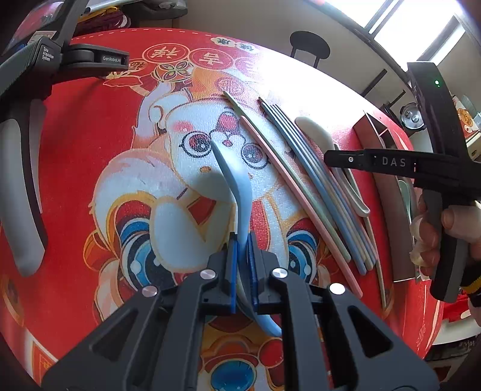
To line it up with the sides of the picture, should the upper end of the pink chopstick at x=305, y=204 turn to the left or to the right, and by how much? turn it 33 degrees right
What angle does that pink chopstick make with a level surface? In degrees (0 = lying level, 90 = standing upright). 0 degrees
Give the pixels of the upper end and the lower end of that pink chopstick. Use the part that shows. x=240, y=116 and x=359, y=298
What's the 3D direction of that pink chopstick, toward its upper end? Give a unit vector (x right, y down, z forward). x=-0.54, y=-0.82, z=0.18
